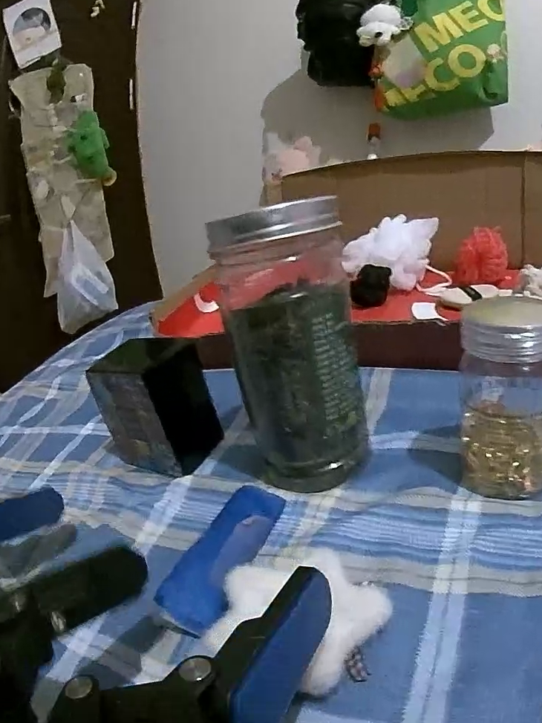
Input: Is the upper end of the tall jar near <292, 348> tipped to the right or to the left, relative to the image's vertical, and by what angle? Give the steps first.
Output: Ends: upper <273, 205>; lower <323, 490>
Result: 10 degrees to the left
